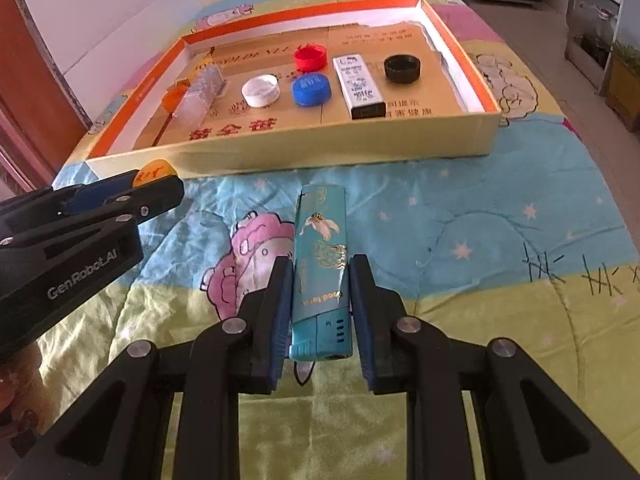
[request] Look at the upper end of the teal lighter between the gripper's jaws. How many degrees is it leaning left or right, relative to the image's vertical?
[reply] 0 degrees.
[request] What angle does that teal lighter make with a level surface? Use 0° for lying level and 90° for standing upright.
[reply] 1 degree.
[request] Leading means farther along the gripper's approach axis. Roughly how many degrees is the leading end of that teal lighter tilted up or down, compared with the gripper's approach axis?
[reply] 34 degrees up.
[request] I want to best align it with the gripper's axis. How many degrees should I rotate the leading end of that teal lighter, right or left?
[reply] 0 degrees.
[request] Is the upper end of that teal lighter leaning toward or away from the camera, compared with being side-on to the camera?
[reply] Away.
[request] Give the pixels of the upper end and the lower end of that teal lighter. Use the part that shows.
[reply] <321, 183> and <320, 362>
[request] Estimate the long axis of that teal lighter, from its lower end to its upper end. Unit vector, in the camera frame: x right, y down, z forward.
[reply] (0.00, -0.85, 0.52)
